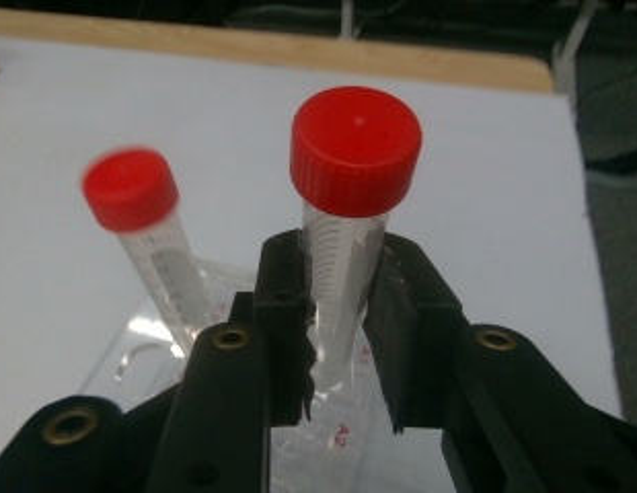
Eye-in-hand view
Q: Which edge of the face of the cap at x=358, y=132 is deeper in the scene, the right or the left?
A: right
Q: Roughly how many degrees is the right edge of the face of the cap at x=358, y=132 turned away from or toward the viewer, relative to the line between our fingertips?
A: 1 degree away
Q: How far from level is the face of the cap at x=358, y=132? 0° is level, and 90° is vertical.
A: 9 degrees
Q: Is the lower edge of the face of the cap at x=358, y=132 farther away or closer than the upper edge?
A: closer
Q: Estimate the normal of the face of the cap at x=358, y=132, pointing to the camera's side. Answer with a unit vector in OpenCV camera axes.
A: [0.07, -0.52, -0.85]
